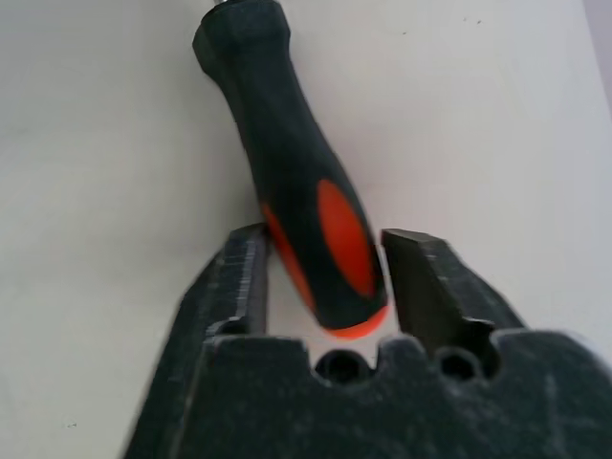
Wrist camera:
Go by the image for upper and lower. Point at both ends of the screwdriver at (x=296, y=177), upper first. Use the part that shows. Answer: (x=222, y=0) and (x=362, y=336)
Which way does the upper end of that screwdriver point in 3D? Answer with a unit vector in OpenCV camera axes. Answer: (-0.38, -0.92, -0.01)
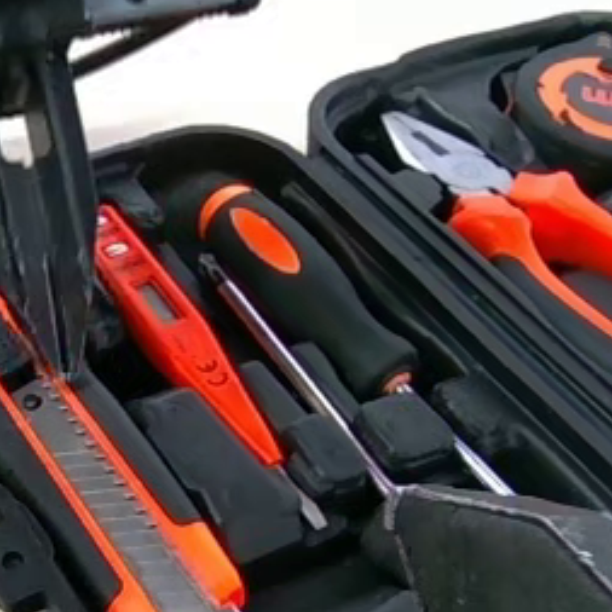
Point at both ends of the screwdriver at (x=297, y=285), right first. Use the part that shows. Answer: (x=411, y=396) and (x=185, y=175)
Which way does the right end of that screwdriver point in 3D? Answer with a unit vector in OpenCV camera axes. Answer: (0.60, 0.61, -0.52)
